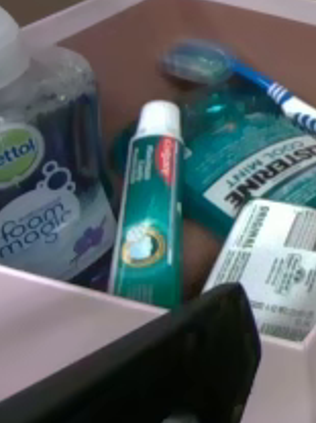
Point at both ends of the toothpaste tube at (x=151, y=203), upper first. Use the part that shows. (x=159, y=101) and (x=142, y=310)
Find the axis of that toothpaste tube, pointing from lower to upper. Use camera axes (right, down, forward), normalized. [0.01, -0.87, 0.49]
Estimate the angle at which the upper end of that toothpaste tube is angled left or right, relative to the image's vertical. 4° right
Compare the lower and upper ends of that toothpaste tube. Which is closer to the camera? lower
